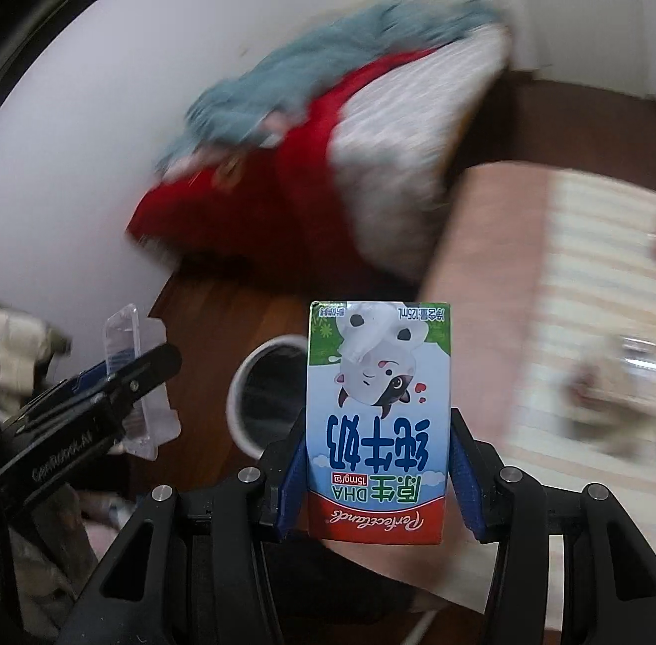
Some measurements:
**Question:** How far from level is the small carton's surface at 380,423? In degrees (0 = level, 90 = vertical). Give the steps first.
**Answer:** Normal (right, down, forward): [-0.17, -0.21, -0.96]
Up: [-0.46, -0.47, -0.75]
Result: 25°

